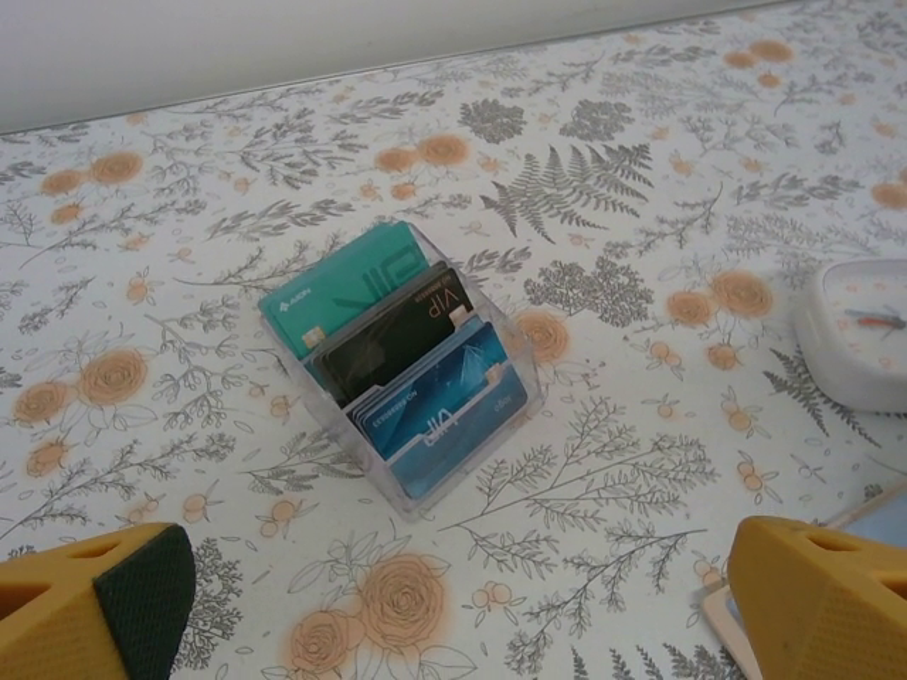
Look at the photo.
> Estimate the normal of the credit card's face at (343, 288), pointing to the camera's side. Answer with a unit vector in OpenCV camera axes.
x=0.49, y=0.02, z=-0.87
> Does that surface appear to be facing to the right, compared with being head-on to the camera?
yes
